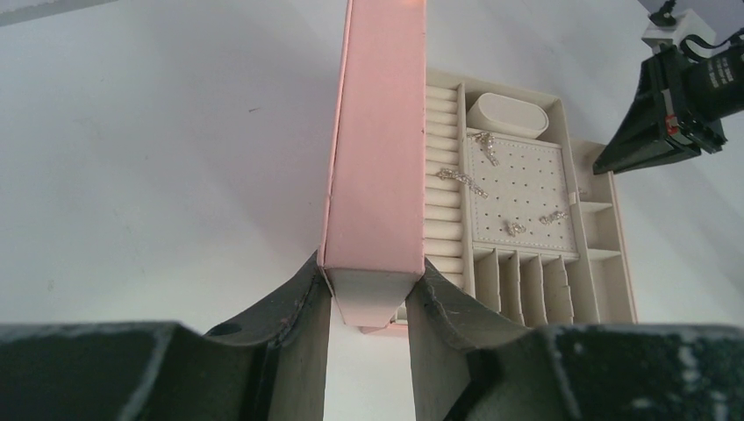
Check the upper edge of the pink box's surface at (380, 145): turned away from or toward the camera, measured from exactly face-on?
away
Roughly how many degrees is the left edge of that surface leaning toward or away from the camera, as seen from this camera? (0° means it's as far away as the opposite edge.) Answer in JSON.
{"direction": "toward", "degrees": 3}
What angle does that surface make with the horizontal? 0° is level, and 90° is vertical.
12 deg
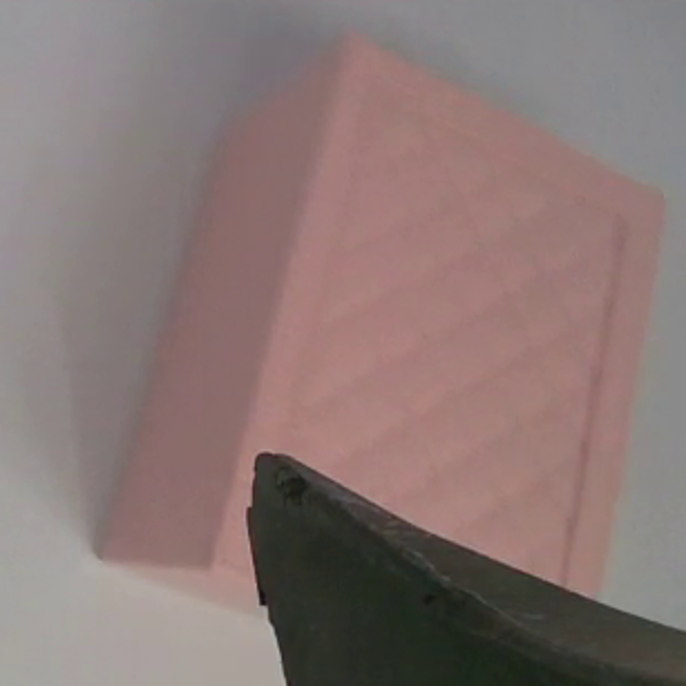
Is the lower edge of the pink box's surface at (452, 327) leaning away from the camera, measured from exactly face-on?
no
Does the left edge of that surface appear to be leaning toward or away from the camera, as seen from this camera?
toward
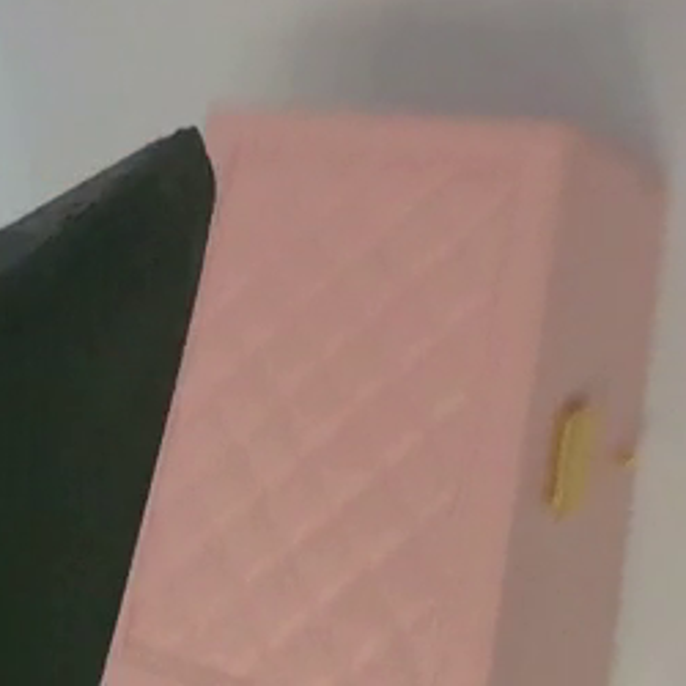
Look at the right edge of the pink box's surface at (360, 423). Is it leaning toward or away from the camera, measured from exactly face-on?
toward
